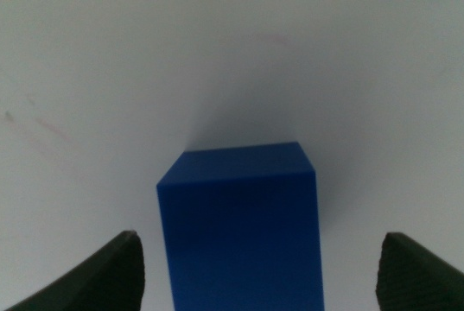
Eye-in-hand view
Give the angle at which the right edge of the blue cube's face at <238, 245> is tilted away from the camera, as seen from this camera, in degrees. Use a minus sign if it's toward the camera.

-2

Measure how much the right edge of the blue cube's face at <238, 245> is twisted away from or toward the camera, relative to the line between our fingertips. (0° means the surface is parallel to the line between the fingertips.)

toward the camera by 2°

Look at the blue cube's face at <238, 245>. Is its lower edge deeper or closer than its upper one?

deeper

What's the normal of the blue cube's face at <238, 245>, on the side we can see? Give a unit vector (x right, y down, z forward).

x=-0.05, y=0.25, z=-0.97

